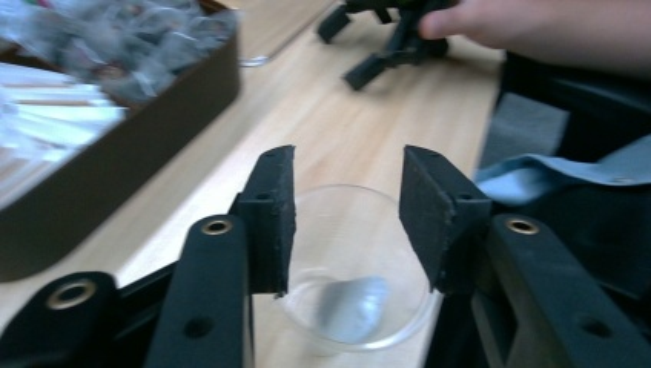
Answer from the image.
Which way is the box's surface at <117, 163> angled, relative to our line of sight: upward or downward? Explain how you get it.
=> Normal (right, down, forward): (0.88, 0.45, -0.17)
Result: down
